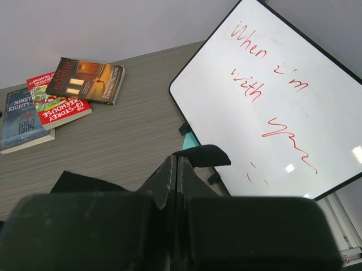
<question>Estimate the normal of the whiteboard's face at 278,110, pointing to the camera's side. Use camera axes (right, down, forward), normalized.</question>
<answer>x=-0.65, y=-0.12, z=-0.75</answer>
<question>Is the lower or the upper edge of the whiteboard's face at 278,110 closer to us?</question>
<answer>Lower.</answer>
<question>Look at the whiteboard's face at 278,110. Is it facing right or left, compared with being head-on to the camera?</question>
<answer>Left.</answer>
